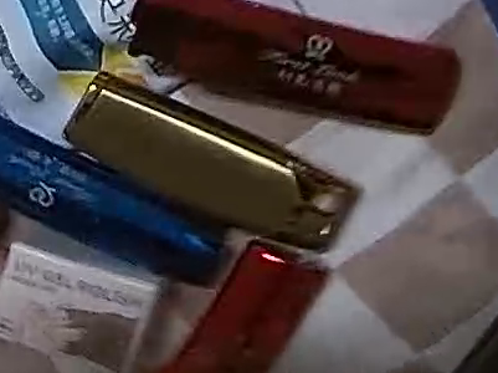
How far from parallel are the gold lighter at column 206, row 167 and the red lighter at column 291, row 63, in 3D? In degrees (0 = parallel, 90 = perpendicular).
9 deg
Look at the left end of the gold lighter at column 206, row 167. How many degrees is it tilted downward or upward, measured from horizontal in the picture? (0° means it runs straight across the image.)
26 deg up
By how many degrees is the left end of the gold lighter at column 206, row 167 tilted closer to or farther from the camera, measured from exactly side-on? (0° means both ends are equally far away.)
5 deg closer
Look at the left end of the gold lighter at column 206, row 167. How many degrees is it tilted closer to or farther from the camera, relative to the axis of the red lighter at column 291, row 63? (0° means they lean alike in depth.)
0 deg
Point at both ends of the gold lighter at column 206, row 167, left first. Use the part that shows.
column 75, row 98 and column 341, row 226
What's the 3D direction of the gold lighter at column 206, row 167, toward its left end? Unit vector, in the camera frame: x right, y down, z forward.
[-0.88, -0.46, -0.14]
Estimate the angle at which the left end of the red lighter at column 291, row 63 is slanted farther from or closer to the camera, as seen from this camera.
8 deg closer
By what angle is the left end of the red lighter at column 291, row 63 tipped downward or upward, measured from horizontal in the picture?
16 deg up
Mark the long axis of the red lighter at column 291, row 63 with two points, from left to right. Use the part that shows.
column 131, row 12 and column 453, row 101
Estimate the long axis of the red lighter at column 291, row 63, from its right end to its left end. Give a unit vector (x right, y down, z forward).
[-0.94, -0.32, -0.14]
